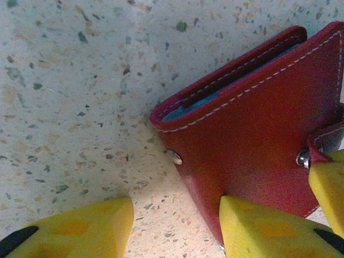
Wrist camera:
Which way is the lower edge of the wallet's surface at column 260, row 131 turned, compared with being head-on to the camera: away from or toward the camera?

Away from the camera

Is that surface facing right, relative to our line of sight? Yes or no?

Yes

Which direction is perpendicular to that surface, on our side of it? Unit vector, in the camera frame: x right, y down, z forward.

[0.36, 0.41, -0.84]

